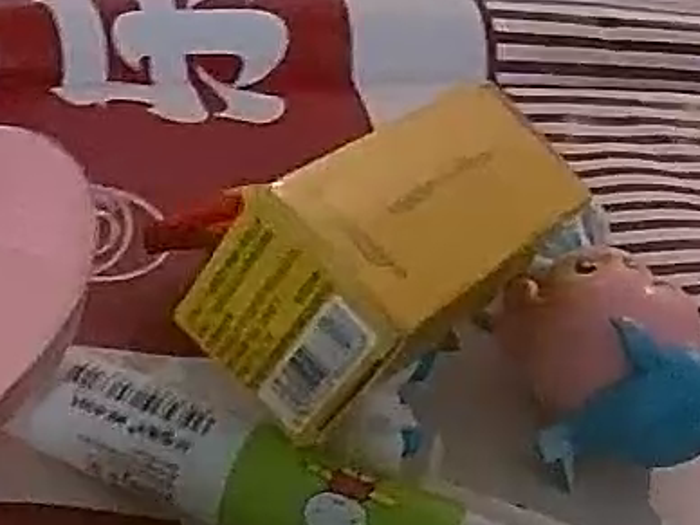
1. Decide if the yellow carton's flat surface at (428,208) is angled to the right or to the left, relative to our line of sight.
Right.
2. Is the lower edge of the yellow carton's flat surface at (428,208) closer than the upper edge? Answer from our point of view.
Yes.
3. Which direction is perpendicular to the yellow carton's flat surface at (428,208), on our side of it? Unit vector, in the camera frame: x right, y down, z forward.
[0.51, -0.61, -0.61]
